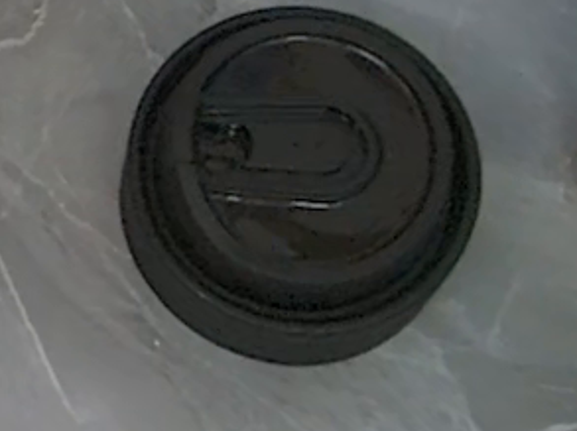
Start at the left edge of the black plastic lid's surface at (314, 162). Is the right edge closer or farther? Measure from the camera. farther
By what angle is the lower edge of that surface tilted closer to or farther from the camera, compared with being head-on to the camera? closer by 22 degrees
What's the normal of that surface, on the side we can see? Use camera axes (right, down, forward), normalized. [0.18, -0.34, -0.92]
